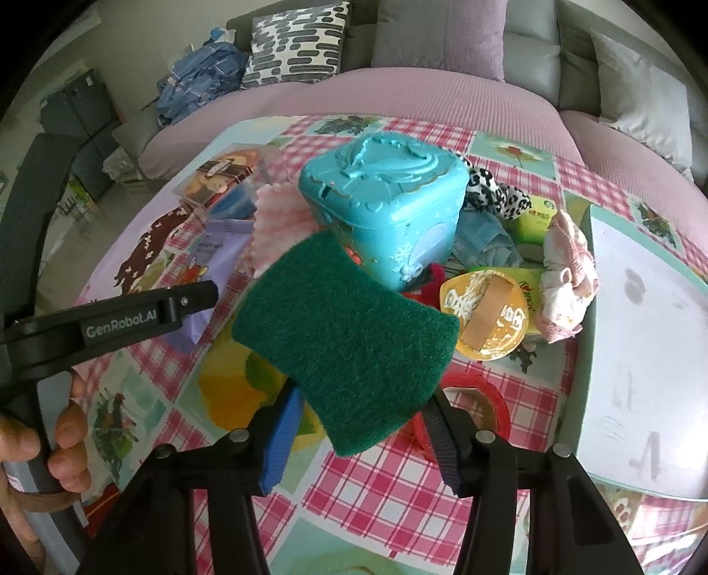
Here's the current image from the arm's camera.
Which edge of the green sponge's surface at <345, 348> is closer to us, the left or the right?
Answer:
right
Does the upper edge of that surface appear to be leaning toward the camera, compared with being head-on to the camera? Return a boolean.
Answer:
false
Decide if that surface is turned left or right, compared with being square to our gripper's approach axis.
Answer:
left
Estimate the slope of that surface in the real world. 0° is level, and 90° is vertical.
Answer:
9°
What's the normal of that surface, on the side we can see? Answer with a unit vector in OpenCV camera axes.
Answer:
x=-0.21, y=-0.43, z=-0.88
